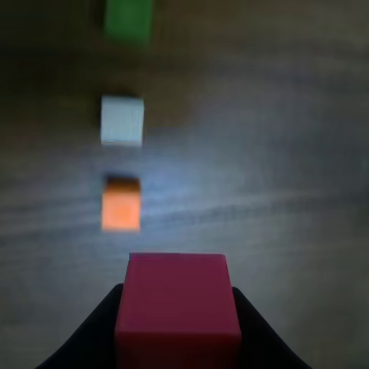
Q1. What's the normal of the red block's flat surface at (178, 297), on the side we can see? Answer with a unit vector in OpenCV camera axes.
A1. (0.04, -0.89, -0.46)

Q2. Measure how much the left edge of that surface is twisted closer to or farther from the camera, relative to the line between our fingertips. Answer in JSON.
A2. {"direction": "closer", "degrees": 2}

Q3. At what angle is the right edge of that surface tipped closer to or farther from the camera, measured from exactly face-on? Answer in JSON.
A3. {"direction": "farther", "degrees": 3}

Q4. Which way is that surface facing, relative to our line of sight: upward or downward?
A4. up

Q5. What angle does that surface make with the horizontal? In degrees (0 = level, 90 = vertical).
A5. 78°

